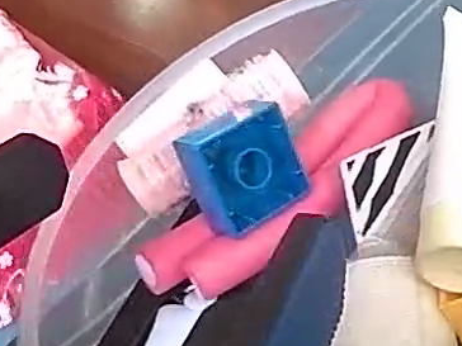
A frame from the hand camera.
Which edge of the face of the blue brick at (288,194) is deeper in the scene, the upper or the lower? The lower edge.
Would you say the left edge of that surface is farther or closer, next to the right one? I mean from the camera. Closer.
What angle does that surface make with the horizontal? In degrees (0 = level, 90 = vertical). 69°.
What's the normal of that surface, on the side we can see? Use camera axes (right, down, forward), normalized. x=0.25, y=0.13, z=-0.96
